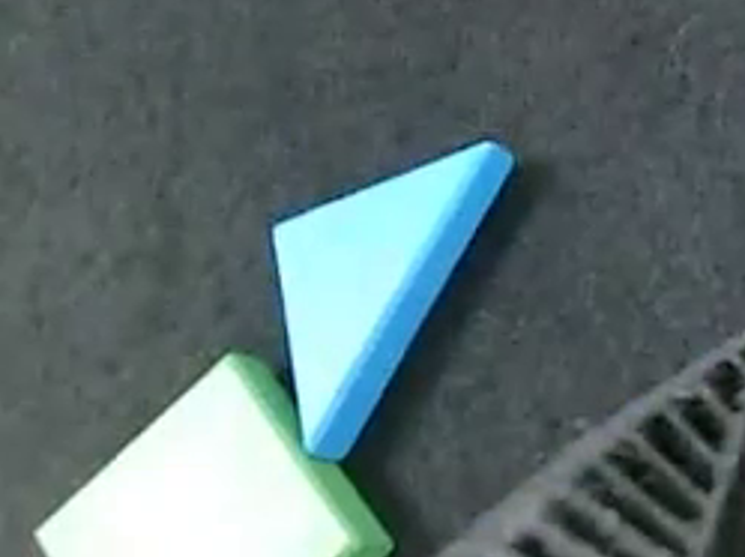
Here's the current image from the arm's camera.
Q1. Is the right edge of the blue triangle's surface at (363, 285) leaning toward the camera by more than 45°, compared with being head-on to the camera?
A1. no

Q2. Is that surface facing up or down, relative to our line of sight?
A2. up

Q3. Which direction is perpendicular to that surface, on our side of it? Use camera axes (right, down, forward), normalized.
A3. x=-0.53, y=-0.23, z=-0.81

